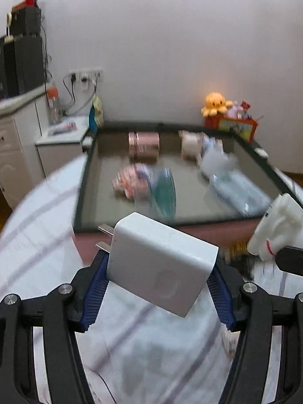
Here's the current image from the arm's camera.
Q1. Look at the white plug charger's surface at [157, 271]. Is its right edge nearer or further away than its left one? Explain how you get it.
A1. Normal (right, down, forward): x=-0.37, y=0.30, z=-0.88
Result: Nearer

